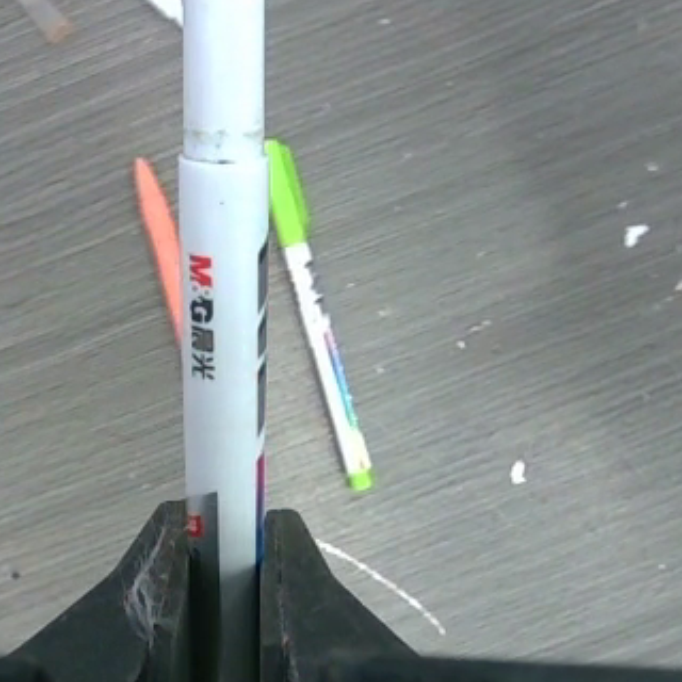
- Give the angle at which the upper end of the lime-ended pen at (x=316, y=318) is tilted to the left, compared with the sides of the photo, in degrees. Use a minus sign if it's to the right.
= 15
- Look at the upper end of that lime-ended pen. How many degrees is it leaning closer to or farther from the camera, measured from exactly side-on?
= 2° farther.
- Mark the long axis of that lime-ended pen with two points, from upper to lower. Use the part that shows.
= (x=268, y=141) and (x=361, y=490)
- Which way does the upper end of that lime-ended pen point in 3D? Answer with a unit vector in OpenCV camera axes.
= [-0.26, -0.97, 0.00]
